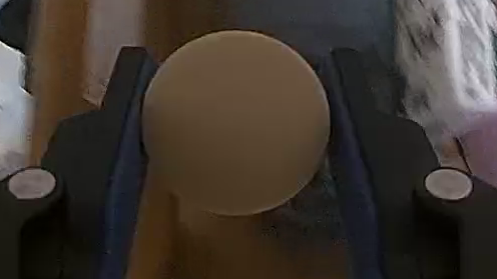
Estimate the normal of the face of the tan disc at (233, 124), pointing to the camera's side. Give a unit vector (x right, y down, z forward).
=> [-0.01, 0.11, -0.99]
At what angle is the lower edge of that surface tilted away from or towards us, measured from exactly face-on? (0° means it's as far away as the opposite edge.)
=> 5° away
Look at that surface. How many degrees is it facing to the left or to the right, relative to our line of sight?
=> 2° left
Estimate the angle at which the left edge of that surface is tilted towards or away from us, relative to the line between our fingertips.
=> 2° away
